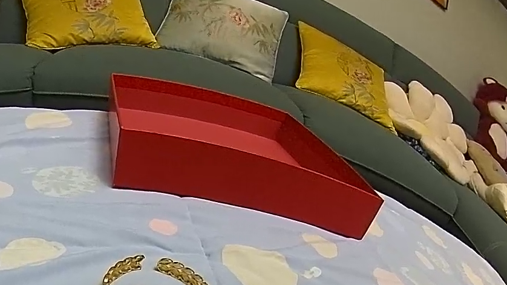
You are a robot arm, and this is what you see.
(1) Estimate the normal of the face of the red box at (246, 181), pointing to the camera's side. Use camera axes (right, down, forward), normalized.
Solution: x=0.31, y=0.39, z=-0.87
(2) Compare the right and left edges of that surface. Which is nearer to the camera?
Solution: The left edge
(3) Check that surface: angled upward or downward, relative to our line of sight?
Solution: Downward
